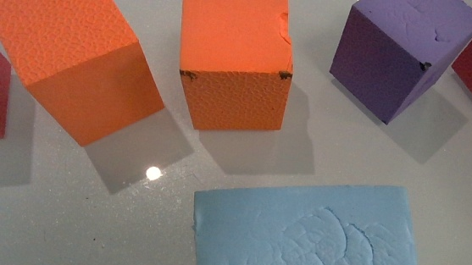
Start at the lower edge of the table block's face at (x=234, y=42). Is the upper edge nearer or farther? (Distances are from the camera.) Farther.
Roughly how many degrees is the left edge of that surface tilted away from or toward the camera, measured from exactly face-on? Toward the camera by 1°.
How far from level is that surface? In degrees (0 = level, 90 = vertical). 1°.
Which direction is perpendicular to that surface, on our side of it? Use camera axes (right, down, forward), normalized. (0.00, -0.51, -0.86)
